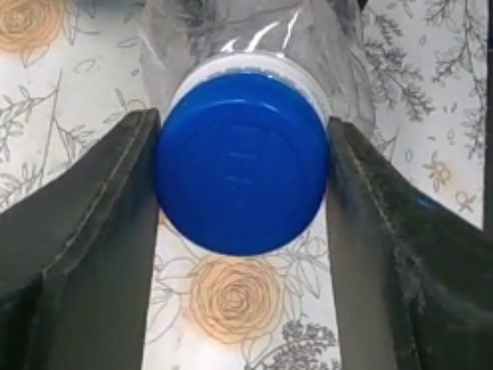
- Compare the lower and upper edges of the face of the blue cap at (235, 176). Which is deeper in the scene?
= lower
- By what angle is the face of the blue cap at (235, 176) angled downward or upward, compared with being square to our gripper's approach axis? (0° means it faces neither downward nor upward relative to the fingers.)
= up by 38°
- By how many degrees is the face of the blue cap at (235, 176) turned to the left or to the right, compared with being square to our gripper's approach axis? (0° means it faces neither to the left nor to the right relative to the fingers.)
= left by 4°
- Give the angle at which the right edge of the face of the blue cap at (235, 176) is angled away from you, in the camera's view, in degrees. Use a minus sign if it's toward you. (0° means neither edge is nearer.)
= -5
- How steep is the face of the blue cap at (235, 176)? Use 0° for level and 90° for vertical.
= 38°
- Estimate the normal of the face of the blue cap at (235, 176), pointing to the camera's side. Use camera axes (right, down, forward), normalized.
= (-0.07, 0.38, -0.92)
